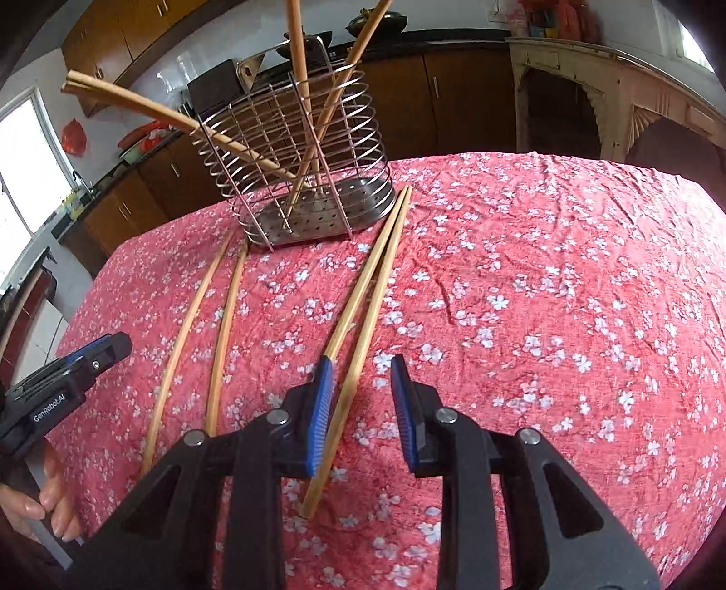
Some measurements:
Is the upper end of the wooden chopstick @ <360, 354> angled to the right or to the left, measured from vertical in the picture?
Right
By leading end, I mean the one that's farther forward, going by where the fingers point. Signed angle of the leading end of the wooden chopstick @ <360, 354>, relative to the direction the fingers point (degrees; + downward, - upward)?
-40
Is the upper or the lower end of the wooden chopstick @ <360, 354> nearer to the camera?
Lower
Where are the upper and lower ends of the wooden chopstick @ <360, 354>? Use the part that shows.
<409, 186> and <306, 518>
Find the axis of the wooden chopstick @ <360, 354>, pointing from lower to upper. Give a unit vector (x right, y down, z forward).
[0.27, -0.78, 0.56]
